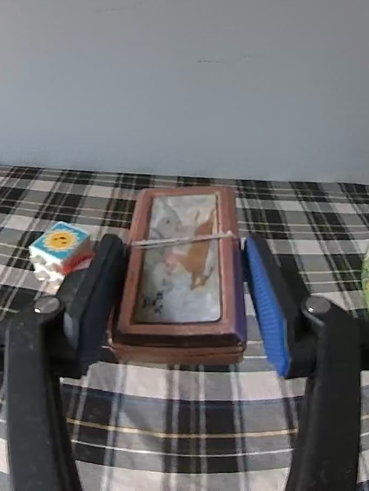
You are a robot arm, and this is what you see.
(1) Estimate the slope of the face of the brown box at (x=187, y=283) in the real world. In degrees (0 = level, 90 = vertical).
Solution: 17°
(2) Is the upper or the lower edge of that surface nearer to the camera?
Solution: lower
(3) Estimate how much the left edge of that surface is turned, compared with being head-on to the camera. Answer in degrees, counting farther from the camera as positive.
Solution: 3
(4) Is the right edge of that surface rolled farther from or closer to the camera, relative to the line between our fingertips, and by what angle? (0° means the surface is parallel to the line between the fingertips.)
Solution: closer by 4°
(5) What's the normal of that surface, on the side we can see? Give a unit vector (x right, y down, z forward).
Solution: (-0.06, -0.56, -0.82)
